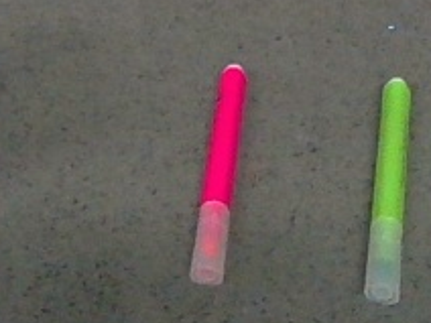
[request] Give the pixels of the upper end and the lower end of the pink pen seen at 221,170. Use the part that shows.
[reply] 235,65 and 204,284
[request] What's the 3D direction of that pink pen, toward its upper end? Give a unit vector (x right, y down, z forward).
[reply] [0.13, -0.78, 0.61]
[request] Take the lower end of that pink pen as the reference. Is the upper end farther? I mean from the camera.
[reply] Yes
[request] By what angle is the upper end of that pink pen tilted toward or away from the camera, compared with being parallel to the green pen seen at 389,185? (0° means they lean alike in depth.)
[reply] 0 degrees
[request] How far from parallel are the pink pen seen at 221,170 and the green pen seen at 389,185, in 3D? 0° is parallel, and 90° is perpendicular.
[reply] 7 degrees
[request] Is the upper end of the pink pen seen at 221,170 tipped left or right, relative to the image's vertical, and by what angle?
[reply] Right by 8 degrees
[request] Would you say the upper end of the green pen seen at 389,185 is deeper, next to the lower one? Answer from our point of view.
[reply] Yes
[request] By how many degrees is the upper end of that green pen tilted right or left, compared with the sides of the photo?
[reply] Right by 4 degrees
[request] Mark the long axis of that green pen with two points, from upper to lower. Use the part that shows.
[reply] 397,77 and 380,303
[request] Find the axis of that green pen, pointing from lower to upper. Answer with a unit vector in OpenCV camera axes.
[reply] [0.24, -0.75, 0.61]
